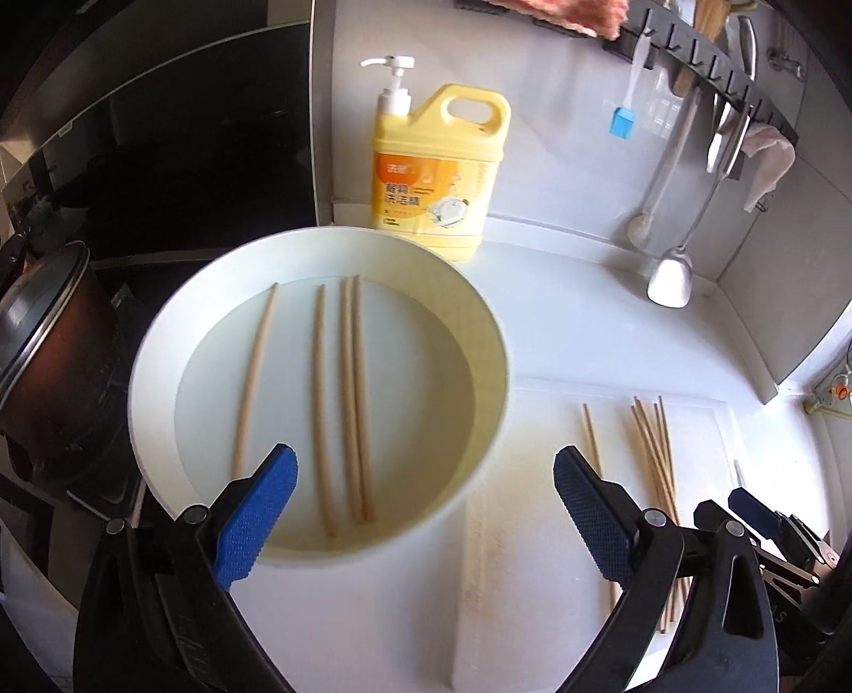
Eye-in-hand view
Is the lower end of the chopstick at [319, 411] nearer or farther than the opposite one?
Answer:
Nearer
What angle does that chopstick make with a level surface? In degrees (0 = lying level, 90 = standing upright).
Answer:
0°
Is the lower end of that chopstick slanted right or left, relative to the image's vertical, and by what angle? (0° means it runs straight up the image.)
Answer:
2° right
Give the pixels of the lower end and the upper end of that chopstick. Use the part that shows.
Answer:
[329, 537] and [320, 284]
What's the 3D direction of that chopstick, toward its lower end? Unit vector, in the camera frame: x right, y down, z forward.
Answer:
(0.19, 0.78, -0.59)
